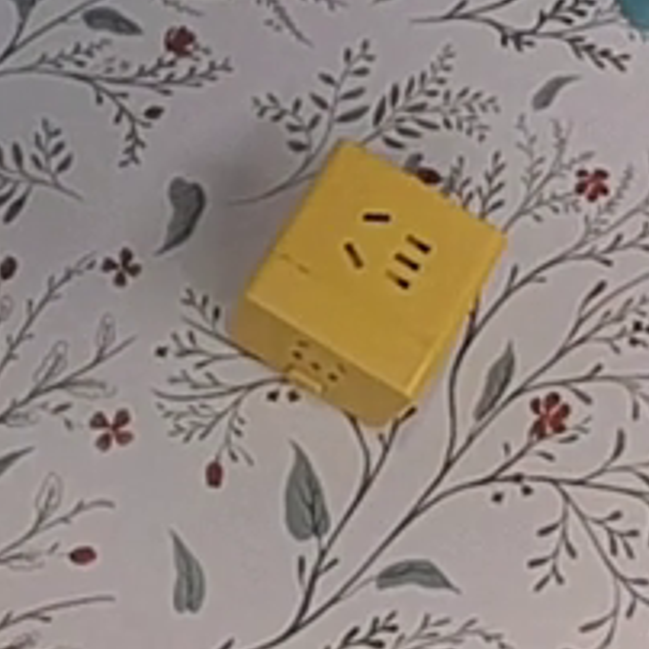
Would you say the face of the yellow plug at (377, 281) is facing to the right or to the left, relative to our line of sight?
to the right
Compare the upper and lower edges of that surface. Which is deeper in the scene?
the upper edge
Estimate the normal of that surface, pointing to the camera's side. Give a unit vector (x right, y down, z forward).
[0.14, -0.23, -0.96]
